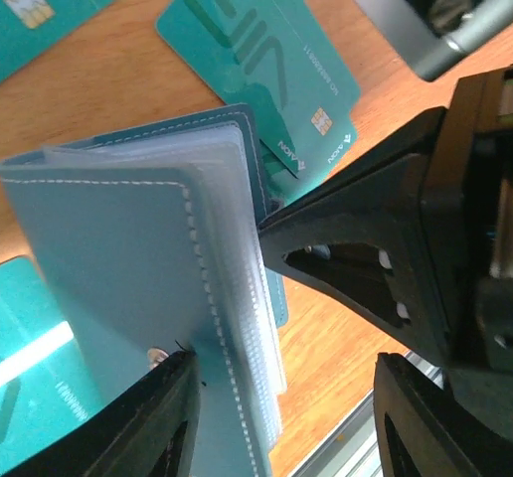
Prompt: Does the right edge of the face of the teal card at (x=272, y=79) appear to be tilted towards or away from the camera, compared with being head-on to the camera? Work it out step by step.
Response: Normal (right, down, forward): [0.54, 0.25, -0.81]
Result: away

